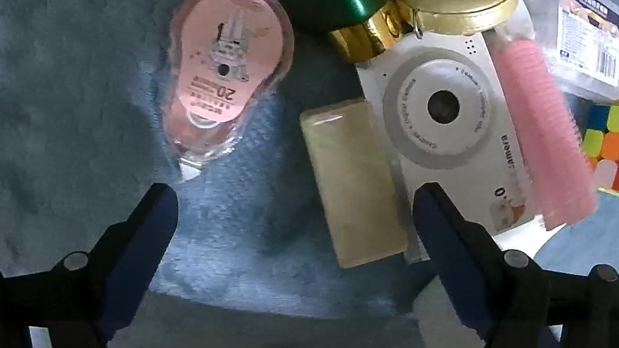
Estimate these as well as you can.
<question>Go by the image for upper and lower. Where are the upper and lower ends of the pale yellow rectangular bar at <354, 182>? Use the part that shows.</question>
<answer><331, 103> and <376, 261></answer>
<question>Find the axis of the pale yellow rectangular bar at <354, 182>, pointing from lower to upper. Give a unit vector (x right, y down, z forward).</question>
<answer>[-0.29, -0.93, -0.22]</answer>
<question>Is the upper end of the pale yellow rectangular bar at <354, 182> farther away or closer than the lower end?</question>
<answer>closer</answer>
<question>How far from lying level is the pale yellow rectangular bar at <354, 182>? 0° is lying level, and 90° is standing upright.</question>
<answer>6 deg</answer>
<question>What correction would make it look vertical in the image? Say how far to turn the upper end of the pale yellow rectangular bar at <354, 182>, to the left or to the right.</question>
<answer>turn it 16 deg to the right</answer>
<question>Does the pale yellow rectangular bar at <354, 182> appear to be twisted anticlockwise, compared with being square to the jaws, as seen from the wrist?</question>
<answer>yes</answer>
